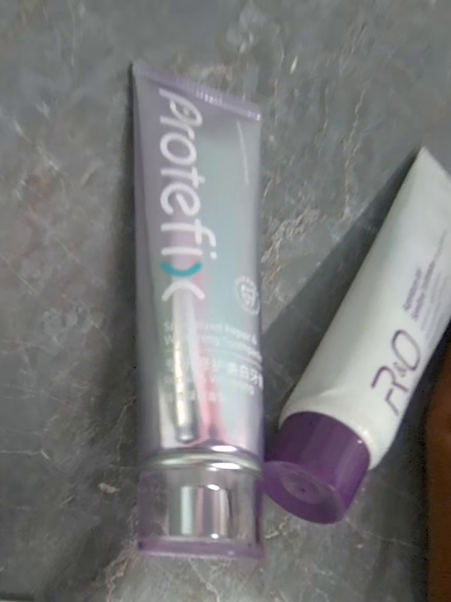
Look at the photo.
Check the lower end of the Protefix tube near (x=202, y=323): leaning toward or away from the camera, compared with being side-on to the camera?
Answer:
toward
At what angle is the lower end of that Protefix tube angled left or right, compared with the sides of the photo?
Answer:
right by 3°
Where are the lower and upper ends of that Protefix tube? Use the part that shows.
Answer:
(x=212, y=558) and (x=189, y=53)
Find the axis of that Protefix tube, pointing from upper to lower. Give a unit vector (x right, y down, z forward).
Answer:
x=0.08, y=0.90, z=-0.44
